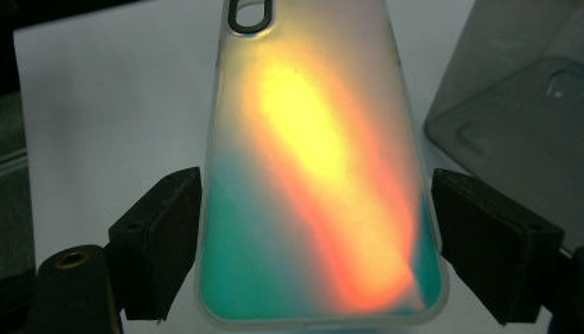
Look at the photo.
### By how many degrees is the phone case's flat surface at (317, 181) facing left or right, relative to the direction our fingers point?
Left by 1 degree.

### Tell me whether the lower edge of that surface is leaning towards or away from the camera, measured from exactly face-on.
Towards the camera.

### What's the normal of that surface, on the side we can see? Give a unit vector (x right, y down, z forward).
x=0.00, y=-0.34, z=-0.94

